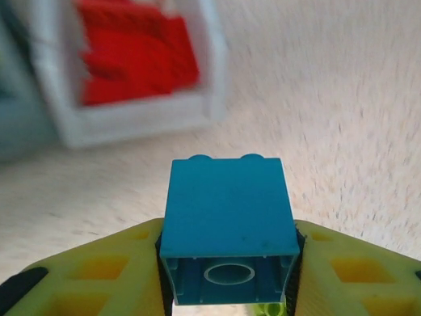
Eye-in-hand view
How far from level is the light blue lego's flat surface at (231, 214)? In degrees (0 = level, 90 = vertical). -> 33°
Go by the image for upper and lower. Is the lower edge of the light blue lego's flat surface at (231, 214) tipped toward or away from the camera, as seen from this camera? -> Toward
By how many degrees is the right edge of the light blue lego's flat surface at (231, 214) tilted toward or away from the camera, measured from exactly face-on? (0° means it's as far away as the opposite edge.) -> 1° toward
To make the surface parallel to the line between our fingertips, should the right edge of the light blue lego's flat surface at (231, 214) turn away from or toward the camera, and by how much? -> Turn it 1° away from the camera
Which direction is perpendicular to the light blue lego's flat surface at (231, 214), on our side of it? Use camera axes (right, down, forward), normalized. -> [-0.06, -0.69, -0.72]
